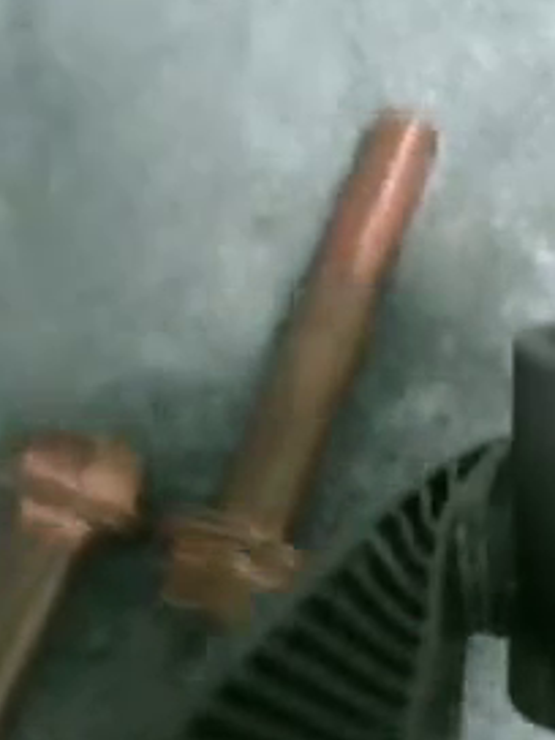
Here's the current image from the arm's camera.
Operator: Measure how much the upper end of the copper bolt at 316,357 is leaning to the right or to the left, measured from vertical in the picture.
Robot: To the right by 23°.
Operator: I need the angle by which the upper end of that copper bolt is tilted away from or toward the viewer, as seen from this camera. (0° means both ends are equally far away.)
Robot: Away from the viewer by 23°.
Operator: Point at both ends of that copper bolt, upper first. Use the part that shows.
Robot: 419,117 and 204,618
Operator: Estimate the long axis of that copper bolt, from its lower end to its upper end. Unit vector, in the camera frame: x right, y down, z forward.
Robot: x=0.36, y=-0.86, z=0.36
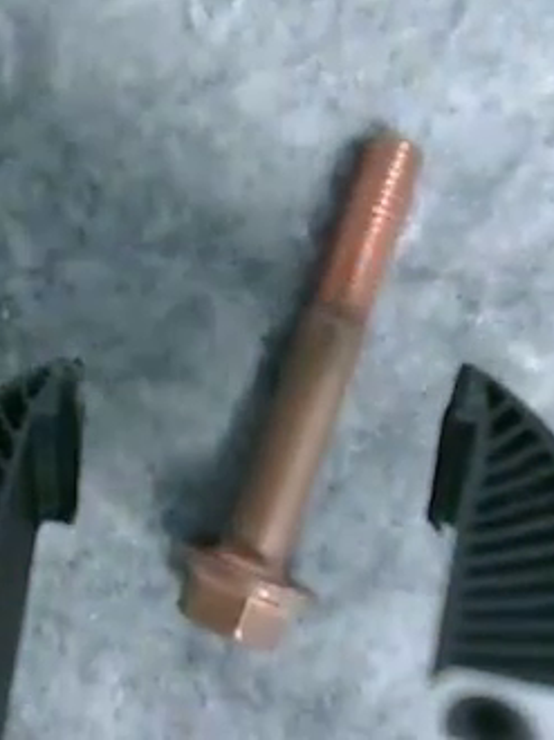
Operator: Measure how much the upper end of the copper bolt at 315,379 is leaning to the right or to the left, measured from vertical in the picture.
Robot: To the right by 19°.
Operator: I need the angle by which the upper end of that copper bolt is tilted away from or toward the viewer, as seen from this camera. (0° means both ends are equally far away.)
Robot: Away from the viewer by 5°.
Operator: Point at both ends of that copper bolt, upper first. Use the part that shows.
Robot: 400,138 and 225,636
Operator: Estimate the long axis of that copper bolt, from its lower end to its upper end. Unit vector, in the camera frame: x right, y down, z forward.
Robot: x=0.35, y=-0.93, z=0.07
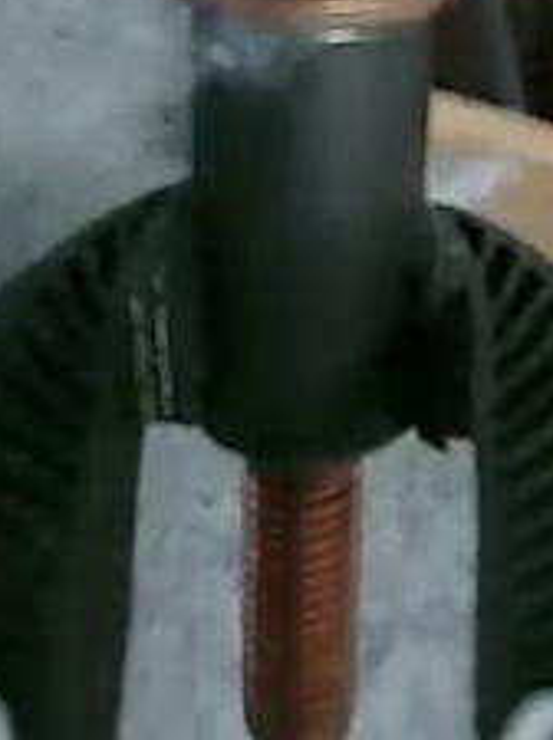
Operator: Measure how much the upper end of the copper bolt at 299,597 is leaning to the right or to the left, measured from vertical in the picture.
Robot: To the right by 3°.
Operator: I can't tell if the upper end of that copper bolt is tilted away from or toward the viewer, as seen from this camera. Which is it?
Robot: Toward the viewer.
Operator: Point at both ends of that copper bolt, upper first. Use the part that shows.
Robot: 306,464 and 291,738
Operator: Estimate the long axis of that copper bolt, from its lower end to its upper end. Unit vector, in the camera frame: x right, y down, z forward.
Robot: x=0.03, y=-0.83, z=-0.55
